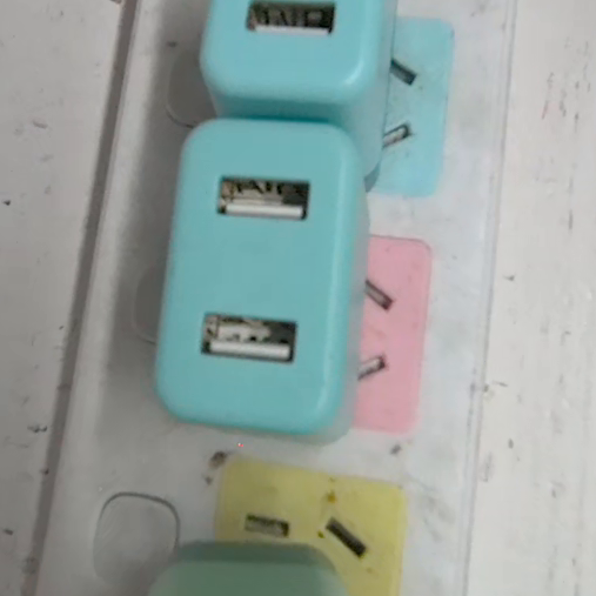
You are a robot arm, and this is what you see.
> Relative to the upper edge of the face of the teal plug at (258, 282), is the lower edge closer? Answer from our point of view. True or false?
True.
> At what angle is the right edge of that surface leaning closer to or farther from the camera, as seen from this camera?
Closer to the camera by 7°.
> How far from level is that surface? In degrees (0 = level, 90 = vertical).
2°.
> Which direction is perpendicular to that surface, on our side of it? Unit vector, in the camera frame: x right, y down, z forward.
(-0.08, -0.19, -0.98)
